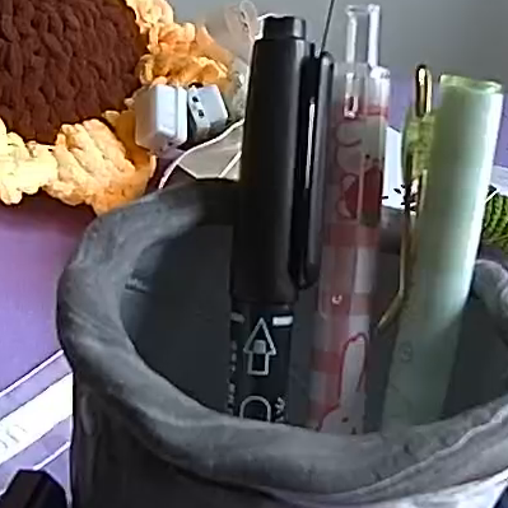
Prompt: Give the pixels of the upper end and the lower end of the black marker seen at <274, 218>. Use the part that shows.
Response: <294, 17> and <254, 420>

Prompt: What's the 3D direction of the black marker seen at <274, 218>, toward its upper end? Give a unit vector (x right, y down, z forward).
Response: [0.10, -0.99, -0.09]

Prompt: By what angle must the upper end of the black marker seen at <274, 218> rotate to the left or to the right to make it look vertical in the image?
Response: Turn it left by 6 deg

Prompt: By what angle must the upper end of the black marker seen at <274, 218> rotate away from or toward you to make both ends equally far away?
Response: Turn it away from me by 3 deg

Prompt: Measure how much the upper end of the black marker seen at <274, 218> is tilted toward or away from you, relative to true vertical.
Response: Away by 26 deg

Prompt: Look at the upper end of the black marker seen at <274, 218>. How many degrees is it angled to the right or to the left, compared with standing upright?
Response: Left by 7 deg

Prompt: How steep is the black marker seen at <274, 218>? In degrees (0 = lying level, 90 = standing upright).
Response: 64 deg

